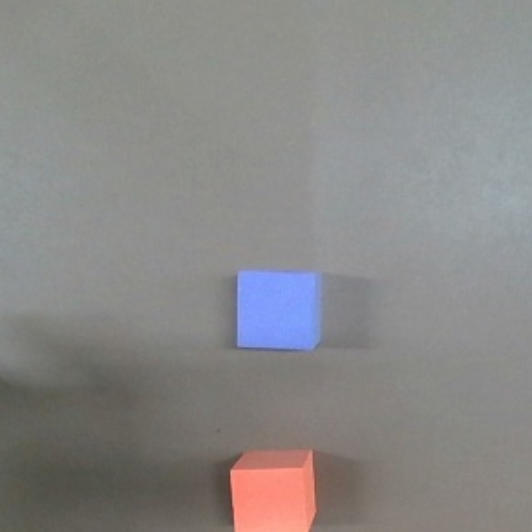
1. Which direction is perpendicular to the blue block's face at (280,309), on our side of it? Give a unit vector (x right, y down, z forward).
x=-0.20, y=0.02, z=-0.98
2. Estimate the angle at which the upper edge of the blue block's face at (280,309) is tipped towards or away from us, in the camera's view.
5° towards us.
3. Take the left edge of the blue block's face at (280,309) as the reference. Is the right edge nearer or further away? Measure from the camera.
Nearer.
